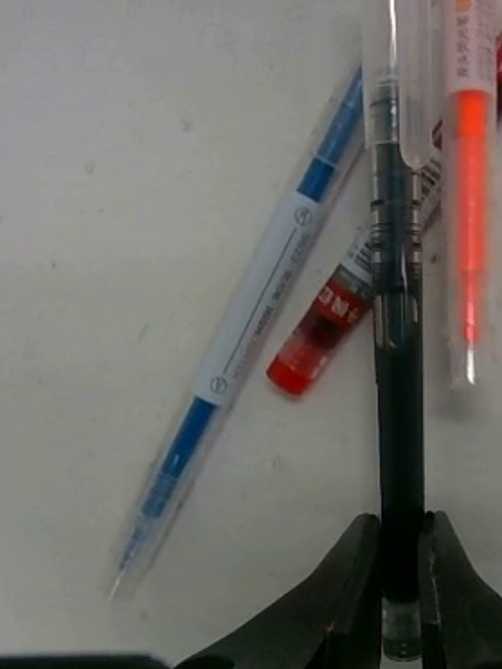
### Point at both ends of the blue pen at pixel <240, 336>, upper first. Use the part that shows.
<368, 75> and <115, 597>

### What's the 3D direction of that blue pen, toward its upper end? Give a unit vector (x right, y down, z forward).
[0.43, -0.88, -0.18]

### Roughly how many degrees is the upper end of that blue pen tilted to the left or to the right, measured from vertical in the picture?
26 degrees to the right

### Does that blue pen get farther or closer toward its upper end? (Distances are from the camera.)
closer

